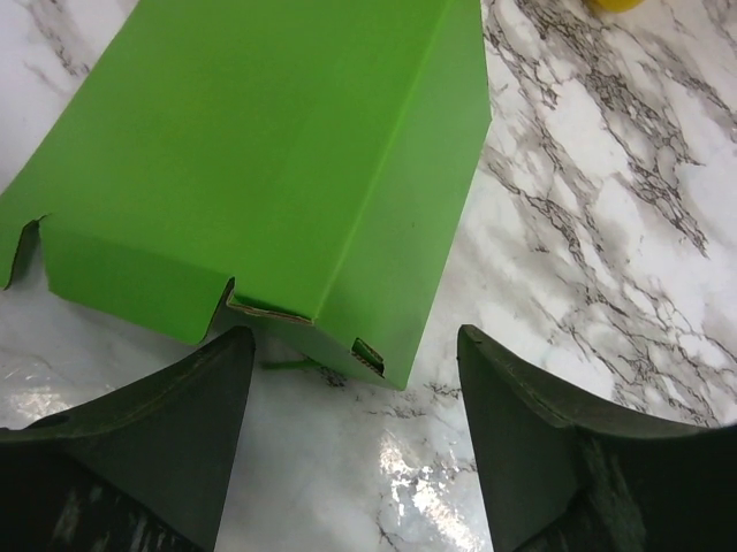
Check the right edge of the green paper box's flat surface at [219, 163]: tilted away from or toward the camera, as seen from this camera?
Toward
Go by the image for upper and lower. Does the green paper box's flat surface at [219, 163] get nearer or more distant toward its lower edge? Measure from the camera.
Nearer
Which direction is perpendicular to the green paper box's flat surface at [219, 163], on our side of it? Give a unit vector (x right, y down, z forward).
(-0.28, -0.34, -0.90)
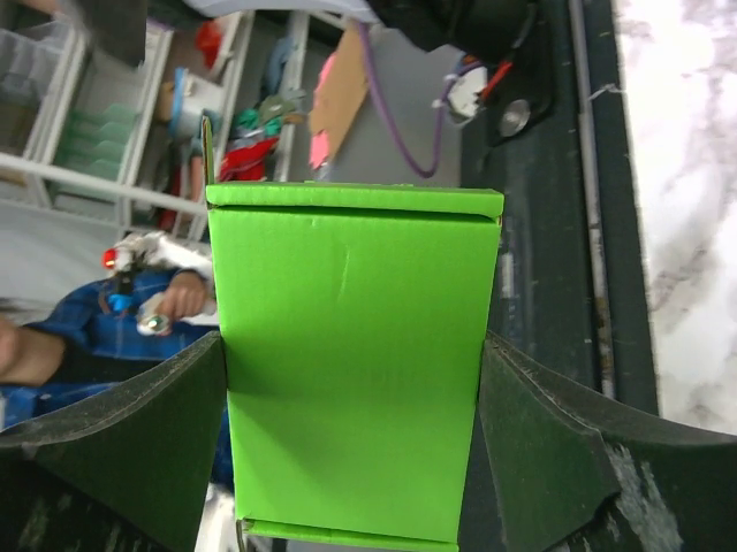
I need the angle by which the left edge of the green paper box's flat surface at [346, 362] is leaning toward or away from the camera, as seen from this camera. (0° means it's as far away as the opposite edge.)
Away by 8 deg
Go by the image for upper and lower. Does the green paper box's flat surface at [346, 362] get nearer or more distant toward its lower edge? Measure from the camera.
More distant
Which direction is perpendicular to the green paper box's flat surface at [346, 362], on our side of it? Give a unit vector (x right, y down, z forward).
(-0.08, 0.35, -0.94)
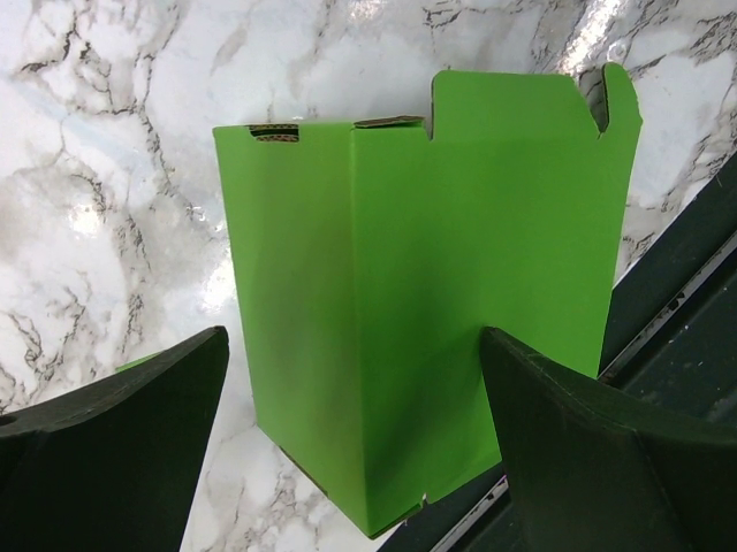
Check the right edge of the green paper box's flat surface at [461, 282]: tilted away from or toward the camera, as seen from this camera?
Away
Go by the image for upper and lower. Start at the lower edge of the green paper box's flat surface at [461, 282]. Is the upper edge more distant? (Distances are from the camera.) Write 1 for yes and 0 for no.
0
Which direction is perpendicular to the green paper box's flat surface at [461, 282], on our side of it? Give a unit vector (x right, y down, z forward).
(0.55, 0.26, -0.79)
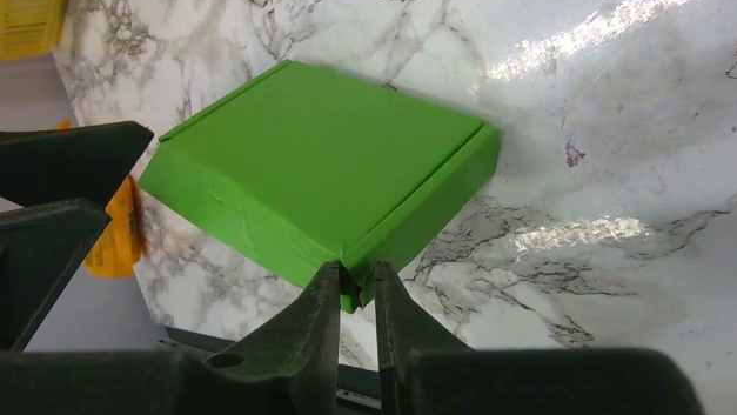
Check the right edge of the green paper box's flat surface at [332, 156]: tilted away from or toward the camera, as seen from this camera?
Toward
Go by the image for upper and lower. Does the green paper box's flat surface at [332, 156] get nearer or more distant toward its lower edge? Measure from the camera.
Nearer
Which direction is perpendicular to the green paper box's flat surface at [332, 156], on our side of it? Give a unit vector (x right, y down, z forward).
(-0.16, -0.70, -0.69)
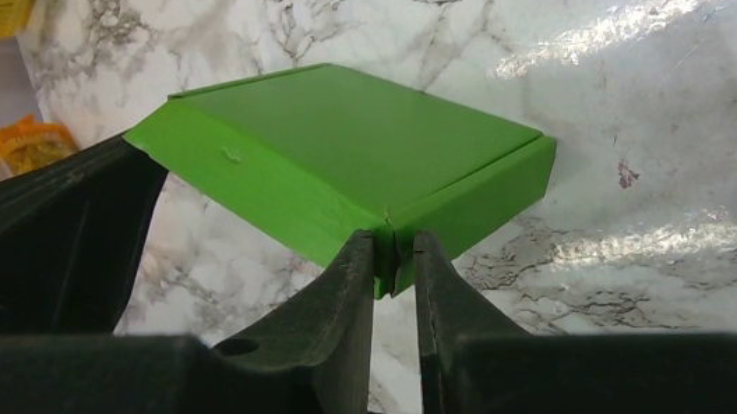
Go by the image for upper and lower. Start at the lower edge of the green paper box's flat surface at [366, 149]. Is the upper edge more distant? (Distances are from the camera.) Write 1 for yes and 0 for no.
1
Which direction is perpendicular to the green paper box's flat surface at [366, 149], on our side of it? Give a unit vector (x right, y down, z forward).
(0.00, -0.85, -0.52)
